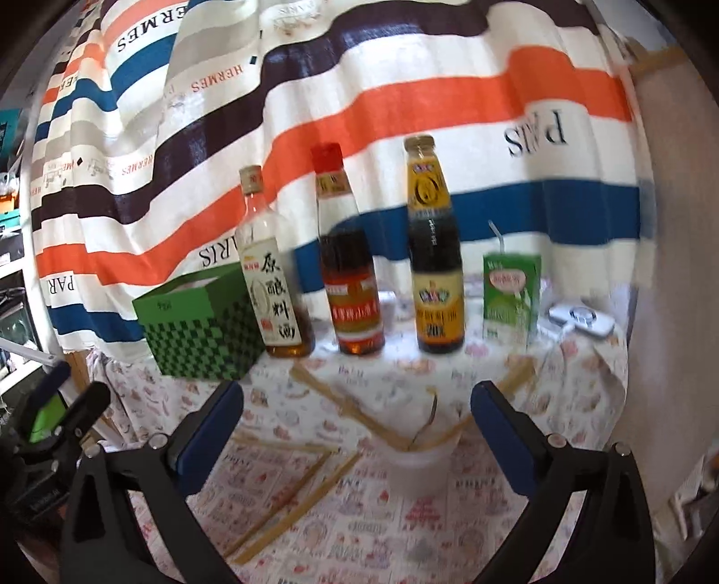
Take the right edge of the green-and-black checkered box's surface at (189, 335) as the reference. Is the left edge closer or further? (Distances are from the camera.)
further
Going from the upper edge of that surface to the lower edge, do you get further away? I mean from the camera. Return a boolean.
true
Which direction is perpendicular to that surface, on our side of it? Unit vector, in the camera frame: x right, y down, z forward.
[-0.13, 0.35, -0.93]
